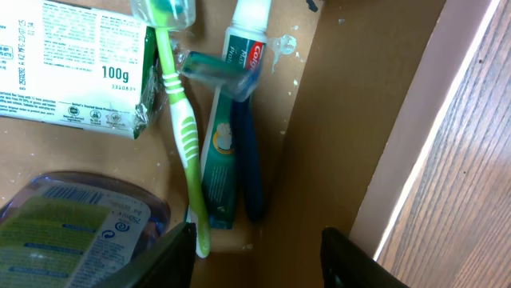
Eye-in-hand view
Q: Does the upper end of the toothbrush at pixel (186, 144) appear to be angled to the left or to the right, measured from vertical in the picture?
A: To the left.
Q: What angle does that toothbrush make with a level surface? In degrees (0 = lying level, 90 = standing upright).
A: 0°.
